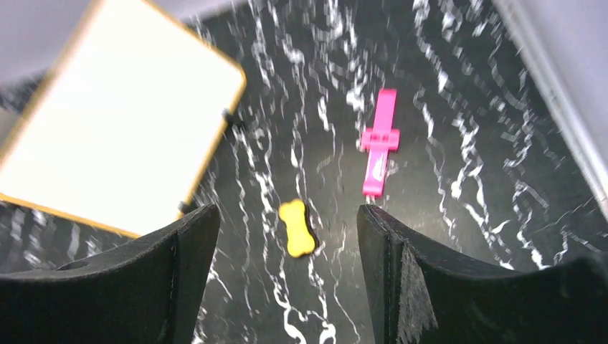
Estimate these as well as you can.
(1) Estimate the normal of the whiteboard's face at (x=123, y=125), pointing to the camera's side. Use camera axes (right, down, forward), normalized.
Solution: [0.60, 0.09, -0.80]
